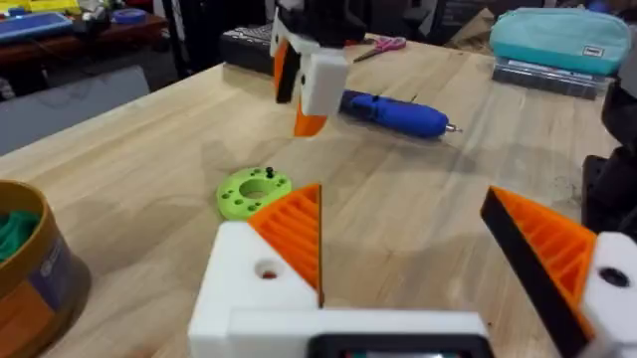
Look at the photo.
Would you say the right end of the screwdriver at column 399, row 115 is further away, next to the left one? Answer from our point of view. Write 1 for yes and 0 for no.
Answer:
0
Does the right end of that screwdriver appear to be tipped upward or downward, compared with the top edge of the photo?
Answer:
Down.
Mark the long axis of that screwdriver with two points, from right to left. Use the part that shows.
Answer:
column 461, row 131 and column 341, row 100
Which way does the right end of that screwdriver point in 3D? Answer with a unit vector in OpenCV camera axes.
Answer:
[0.85, 0.32, -0.42]
